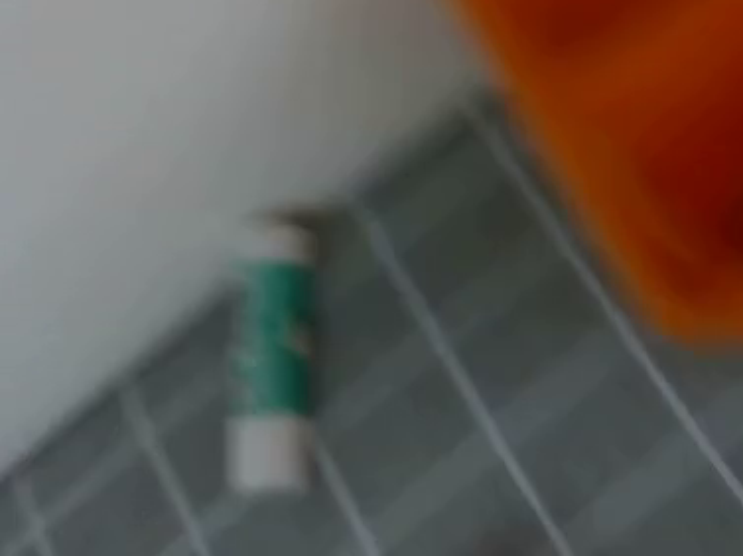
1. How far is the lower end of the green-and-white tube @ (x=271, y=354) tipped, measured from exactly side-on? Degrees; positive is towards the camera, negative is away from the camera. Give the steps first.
Ends: lower (x=266, y=494); upper (x=276, y=221)
Axis, upper to lower (right, down, forward): (0.01, 0.98, -0.18)
Result: 7
